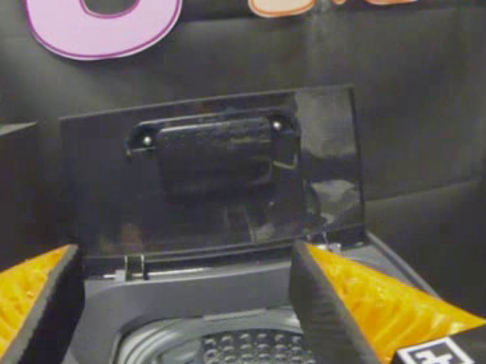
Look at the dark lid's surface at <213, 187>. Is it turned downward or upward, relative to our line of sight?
downward
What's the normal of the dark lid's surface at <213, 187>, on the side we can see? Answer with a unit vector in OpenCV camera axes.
[0.12, 0.26, -0.96]
